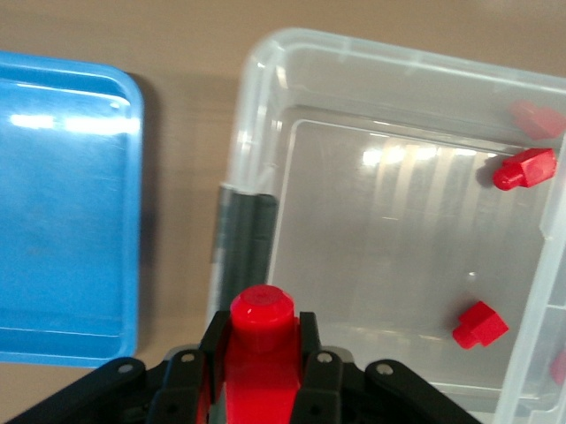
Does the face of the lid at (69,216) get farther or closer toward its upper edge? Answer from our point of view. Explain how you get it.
Normal (right, down, forward): [0.04, 0.20, -0.98]
Result: Closer.
